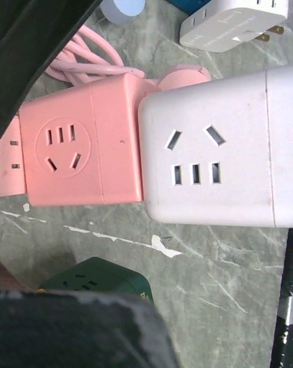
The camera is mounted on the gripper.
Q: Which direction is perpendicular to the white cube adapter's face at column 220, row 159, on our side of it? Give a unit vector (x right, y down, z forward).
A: x=-0.34, y=0.09, z=-0.94
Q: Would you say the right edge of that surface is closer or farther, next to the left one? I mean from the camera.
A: closer
